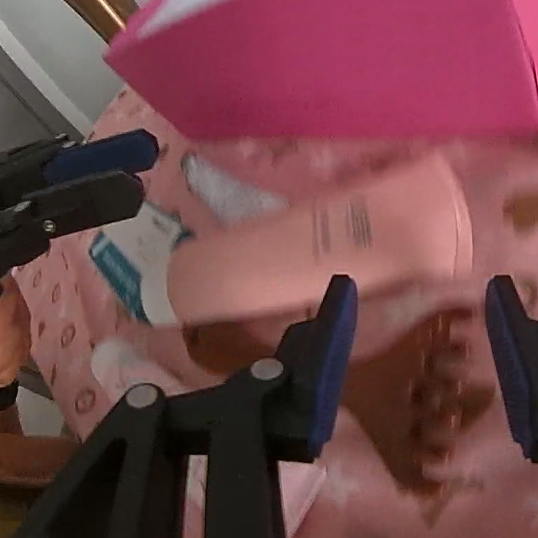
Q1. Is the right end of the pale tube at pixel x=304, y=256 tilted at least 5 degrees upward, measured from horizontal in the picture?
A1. Yes.

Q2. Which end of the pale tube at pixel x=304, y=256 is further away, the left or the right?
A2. Left.

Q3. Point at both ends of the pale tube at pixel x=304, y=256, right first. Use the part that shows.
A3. x=466, y=206 and x=142, y=301

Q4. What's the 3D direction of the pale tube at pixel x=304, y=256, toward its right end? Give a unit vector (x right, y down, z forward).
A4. x=0.86, y=-0.25, z=-0.45

